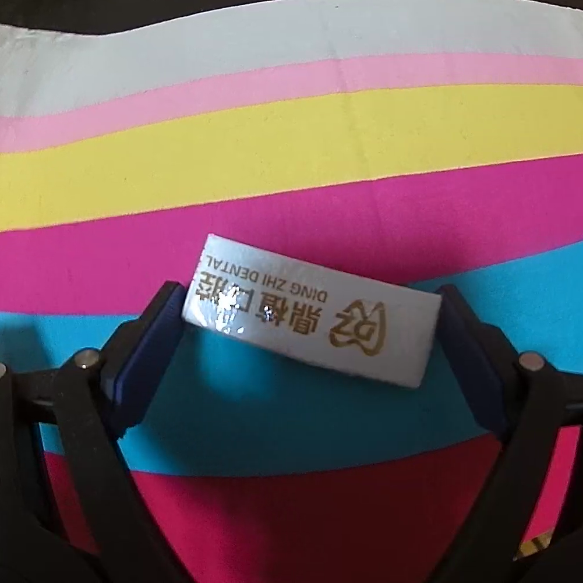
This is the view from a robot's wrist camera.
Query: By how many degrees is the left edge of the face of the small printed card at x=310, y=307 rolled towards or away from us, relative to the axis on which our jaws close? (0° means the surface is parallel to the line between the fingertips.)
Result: away by 3°
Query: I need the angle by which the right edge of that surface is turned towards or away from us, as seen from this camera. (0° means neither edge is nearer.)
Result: towards by 3°
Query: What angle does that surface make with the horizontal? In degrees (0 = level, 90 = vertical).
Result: 3°
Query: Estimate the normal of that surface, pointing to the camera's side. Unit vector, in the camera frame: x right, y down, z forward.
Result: x=-0.10, y=-0.11, z=-0.99
